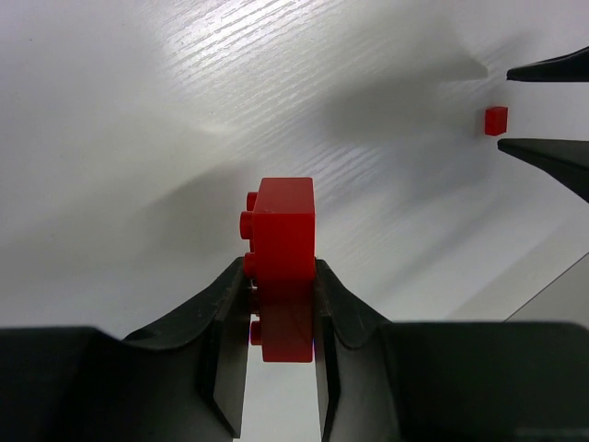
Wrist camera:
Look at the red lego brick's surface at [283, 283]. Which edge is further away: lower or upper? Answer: lower
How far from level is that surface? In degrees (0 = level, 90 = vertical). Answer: 22 degrees
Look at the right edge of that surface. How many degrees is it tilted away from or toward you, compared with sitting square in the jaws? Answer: 0 degrees
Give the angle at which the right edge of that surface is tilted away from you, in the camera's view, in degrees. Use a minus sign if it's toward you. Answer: -2
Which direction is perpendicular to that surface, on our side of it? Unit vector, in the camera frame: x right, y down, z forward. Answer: x=0.00, y=0.40, z=-0.92
